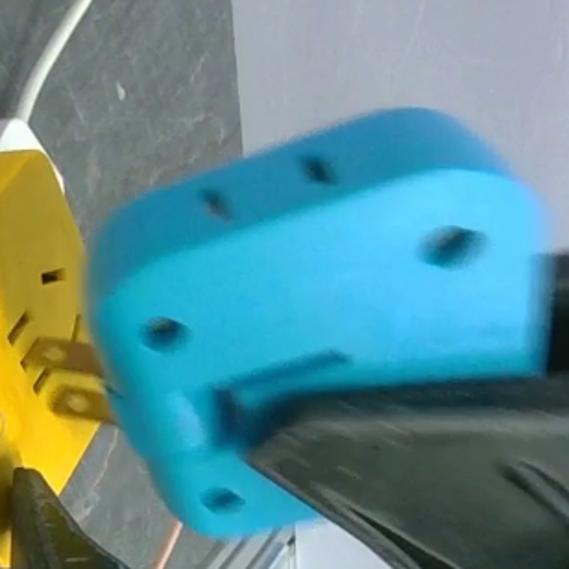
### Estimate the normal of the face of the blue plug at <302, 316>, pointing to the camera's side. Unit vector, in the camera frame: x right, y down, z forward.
x=0.20, y=0.57, z=-0.80

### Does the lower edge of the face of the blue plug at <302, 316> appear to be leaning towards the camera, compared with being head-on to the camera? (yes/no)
no

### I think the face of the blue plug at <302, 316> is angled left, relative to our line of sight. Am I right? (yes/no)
no

